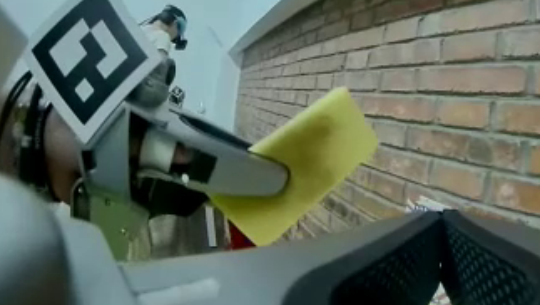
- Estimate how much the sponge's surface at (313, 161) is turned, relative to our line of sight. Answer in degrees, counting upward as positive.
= -5
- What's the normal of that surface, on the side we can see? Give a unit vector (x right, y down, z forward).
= (0.04, 0.05, -1.00)
